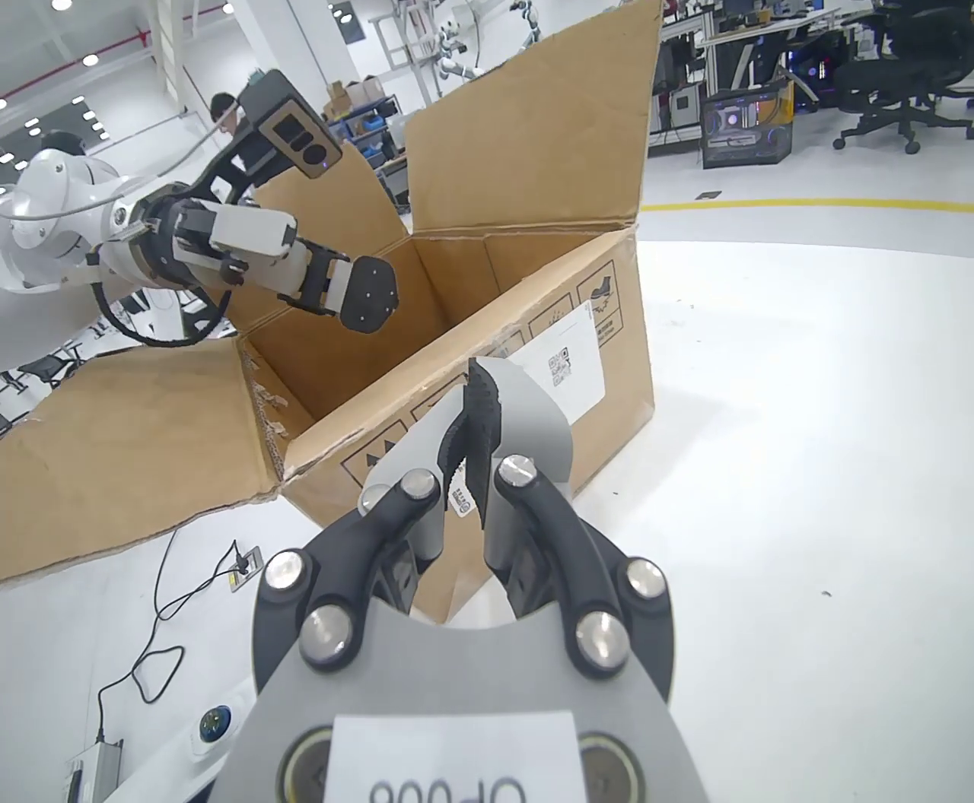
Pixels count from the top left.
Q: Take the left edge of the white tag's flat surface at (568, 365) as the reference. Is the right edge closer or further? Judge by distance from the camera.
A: Further.
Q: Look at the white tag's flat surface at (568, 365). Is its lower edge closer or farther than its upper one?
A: Farther.
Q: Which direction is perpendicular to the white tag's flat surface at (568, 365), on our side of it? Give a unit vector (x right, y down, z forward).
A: [0.51, 0.35, -0.78]
